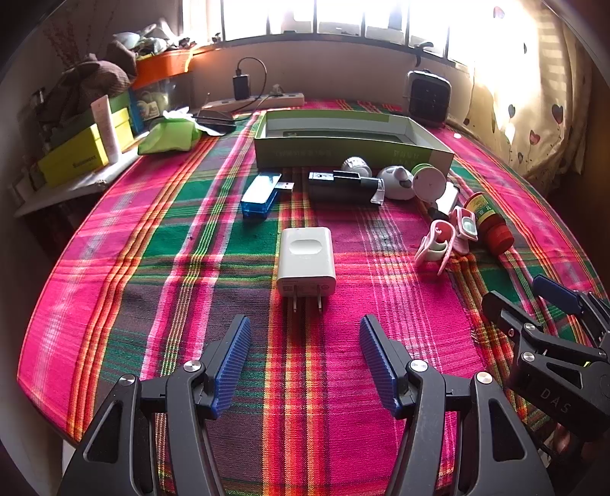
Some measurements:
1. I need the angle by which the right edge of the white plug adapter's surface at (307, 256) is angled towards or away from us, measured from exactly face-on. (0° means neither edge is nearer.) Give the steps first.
Normal (right, down, forward): [-0.06, -0.67, -0.74]
Result: 4 degrees towards us.
